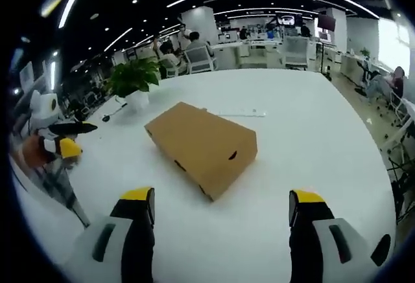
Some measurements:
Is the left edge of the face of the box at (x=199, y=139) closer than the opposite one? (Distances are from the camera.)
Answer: No
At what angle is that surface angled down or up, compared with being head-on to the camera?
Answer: 43 deg up
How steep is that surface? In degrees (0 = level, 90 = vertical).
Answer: 6 deg
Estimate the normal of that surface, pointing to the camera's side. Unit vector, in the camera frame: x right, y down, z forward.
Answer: [-0.19, -0.65, -0.74]
